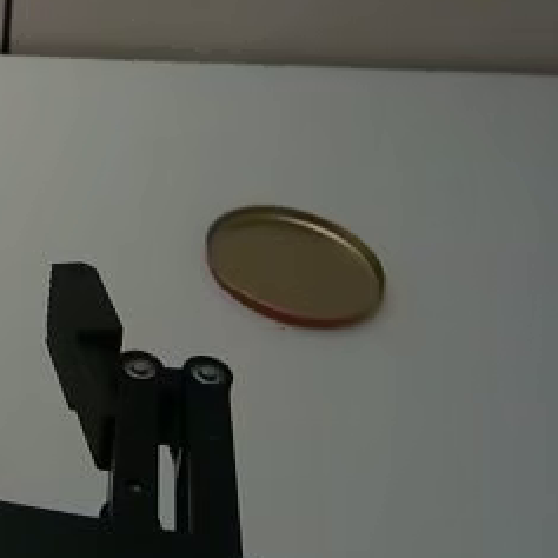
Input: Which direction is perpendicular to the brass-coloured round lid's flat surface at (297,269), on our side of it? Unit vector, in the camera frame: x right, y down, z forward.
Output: (0.24, -0.69, -0.68)
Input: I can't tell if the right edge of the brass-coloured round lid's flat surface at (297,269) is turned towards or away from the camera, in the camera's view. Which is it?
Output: Away.
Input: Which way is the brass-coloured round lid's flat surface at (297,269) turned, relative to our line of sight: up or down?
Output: Up.
